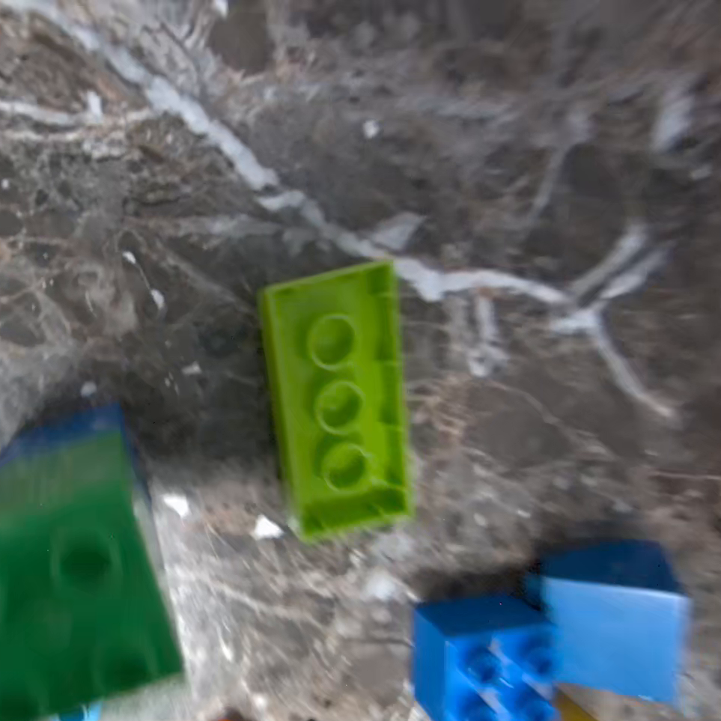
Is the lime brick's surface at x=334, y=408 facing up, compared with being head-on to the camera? no
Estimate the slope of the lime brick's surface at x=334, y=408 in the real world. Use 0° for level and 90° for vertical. 5°
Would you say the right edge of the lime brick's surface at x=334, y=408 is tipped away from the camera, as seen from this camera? yes
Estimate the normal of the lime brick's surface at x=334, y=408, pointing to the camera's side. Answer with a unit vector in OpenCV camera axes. [0.37, 0.11, -0.92]
